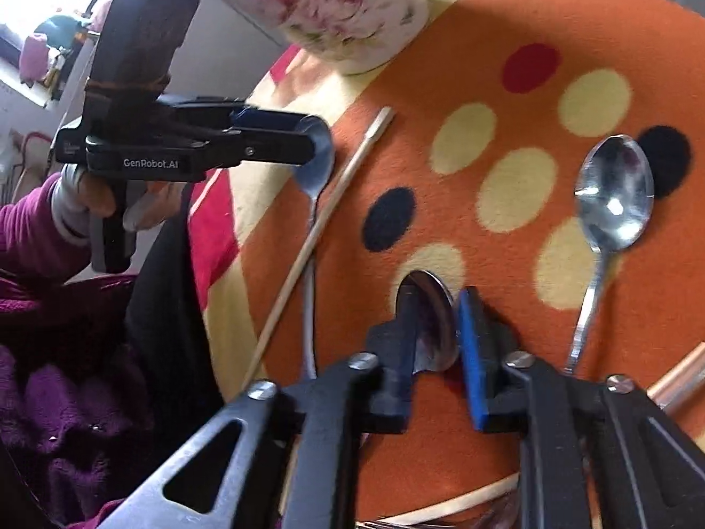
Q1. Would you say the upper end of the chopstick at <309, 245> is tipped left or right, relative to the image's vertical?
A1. right

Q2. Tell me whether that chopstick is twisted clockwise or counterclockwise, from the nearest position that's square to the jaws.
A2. clockwise

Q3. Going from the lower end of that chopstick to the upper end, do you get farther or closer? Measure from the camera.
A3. closer

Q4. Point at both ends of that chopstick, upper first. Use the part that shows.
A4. <389, 107> and <243, 389>

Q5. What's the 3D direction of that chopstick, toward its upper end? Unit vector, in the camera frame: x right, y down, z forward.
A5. x=0.48, y=-0.86, z=-0.19

